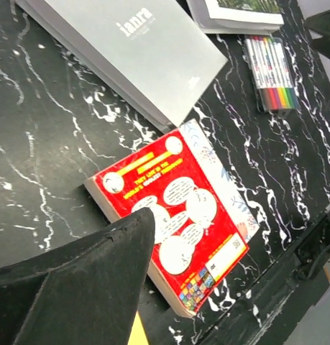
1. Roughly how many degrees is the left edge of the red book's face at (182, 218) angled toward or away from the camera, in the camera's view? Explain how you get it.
Normal (right, down, forward): x=0.47, y=-0.19, z=-0.86
Result: toward the camera by 31 degrees
